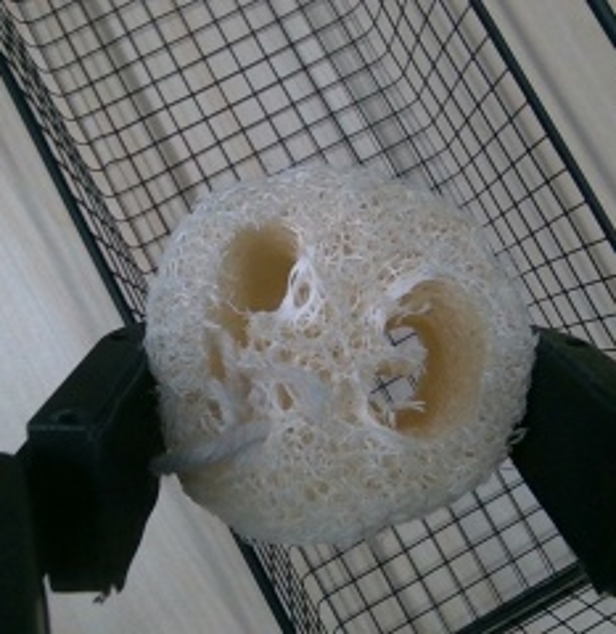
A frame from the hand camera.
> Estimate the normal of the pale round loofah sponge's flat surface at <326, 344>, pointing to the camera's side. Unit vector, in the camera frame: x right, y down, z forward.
[0.05, -0.10, -0.99]
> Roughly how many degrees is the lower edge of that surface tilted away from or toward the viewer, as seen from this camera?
Toward by 3 degrees
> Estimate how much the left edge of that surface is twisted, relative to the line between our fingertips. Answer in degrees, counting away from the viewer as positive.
0
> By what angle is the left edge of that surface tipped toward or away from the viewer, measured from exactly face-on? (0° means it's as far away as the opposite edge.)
Toward by 4 degrees
